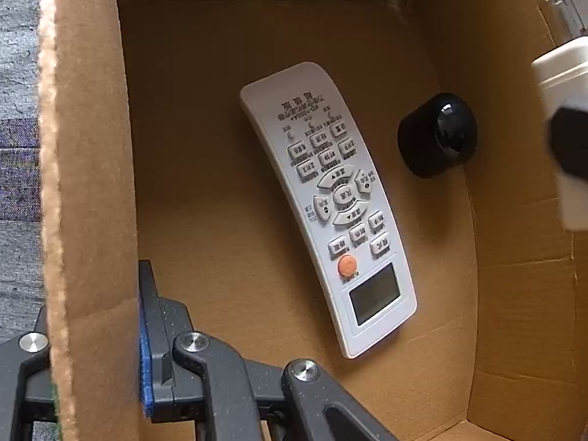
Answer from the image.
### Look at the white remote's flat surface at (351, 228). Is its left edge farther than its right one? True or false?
false

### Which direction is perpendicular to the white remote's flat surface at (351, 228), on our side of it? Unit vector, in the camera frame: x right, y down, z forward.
[0.38, -0.01, -0.93]

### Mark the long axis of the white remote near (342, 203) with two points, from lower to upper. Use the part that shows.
(385, 345) and (276, 68)

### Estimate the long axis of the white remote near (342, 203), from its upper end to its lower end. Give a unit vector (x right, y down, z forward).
[0.40, 0.91, 0.14]

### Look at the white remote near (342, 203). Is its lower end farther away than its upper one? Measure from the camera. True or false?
true

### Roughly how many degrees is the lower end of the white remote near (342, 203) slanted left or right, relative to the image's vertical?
right by 21°

